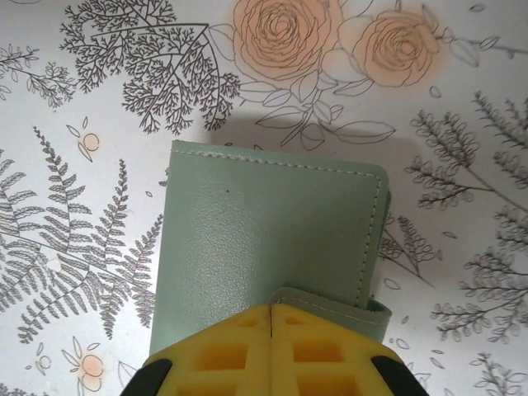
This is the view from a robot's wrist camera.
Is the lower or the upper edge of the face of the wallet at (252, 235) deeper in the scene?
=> lower
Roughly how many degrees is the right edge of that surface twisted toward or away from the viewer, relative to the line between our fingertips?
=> 11 degrees toward
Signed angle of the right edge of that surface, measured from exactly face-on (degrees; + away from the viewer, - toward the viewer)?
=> -14
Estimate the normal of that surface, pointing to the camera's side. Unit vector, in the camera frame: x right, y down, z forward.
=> [-0.20, 0.10, -0.97]
